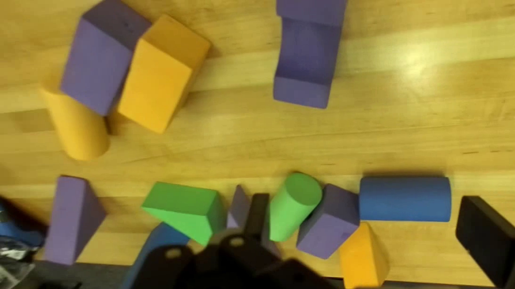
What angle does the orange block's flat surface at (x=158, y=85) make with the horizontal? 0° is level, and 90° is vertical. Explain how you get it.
Normal (right, down, forward): x=-0.22, y=0.64, z=-0.74
Up: x=-0.25, y=0.66, z=-0.71
Result: 3°

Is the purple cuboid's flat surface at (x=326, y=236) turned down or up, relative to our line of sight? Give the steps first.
Normal (right, down, forward): x=-0.20, y=0.61, z=-0.77
Result: down

